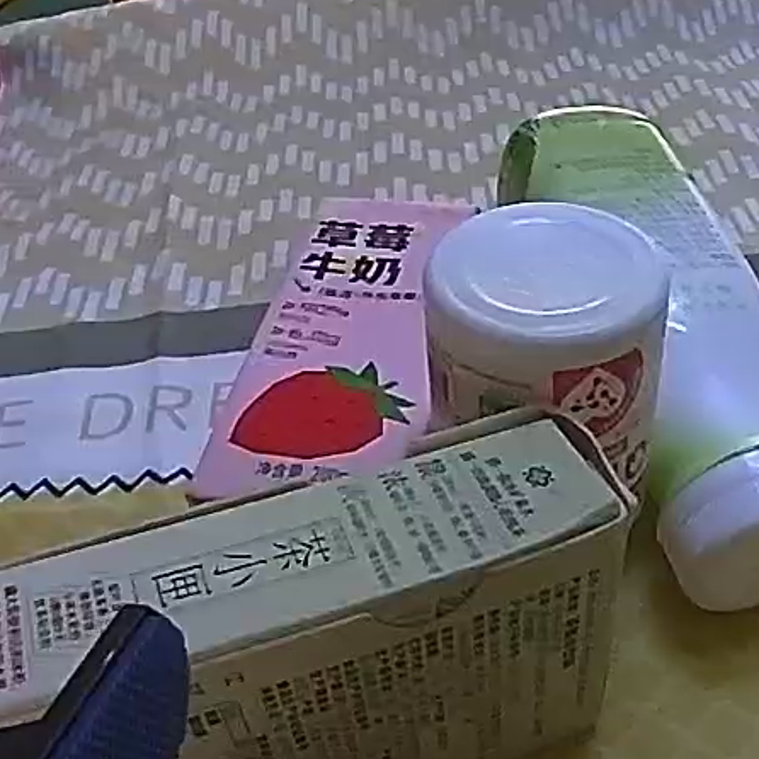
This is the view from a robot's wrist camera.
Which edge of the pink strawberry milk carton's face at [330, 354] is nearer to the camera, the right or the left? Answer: Right
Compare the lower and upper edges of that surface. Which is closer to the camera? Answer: Lower
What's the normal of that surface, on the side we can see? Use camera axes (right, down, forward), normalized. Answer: (-0.07, -0.77, -0.64)
